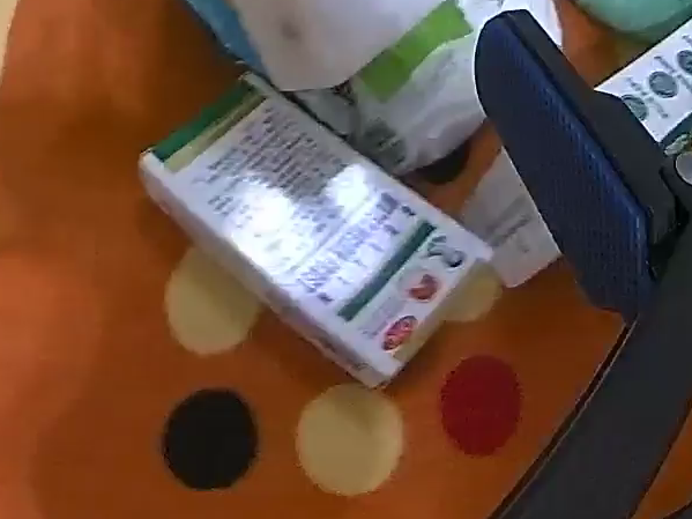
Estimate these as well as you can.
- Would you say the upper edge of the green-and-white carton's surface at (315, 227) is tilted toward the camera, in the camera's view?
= no
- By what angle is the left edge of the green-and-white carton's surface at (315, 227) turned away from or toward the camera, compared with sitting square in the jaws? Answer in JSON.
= {"direction": "away", "degrees": 8}
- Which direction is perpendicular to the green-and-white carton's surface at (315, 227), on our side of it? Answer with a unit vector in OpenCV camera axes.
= x=0.08, y=-0.25, z=-0.96
